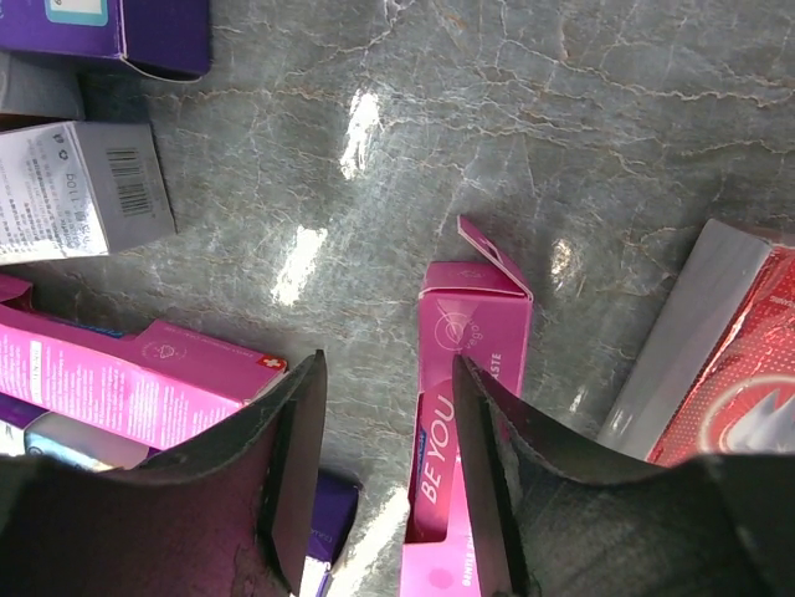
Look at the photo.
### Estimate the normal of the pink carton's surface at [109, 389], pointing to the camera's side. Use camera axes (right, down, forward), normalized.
x=-0.18, y=0.26, z=-0.95

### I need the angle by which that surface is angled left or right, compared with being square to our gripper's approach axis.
13° left

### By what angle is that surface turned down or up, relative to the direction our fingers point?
34° up

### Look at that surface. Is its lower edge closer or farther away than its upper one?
farther away

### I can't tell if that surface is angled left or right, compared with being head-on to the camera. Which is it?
left

